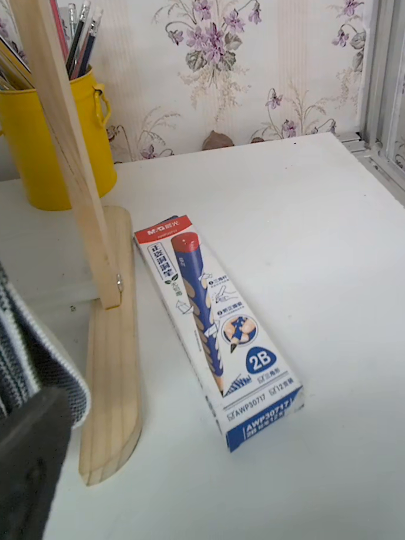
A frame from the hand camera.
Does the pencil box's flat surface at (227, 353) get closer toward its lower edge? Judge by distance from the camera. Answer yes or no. Yes.
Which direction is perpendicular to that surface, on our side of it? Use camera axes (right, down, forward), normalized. (-0.13, -0.70, -0.70)
